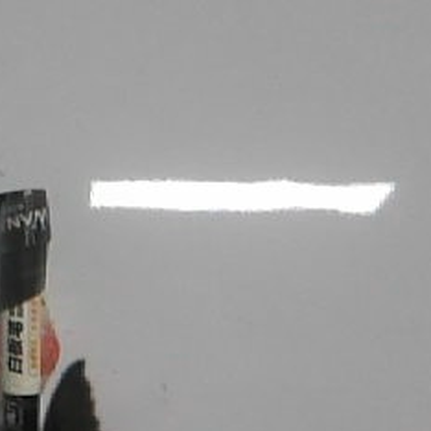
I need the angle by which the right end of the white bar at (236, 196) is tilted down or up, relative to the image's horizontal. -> 1 deg down
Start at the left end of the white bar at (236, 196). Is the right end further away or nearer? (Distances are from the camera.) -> further away
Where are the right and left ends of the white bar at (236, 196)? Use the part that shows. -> (392, 198) and (91, 195)
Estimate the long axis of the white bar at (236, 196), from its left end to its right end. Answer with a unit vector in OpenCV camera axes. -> (0.98, 0.02, 0.20)
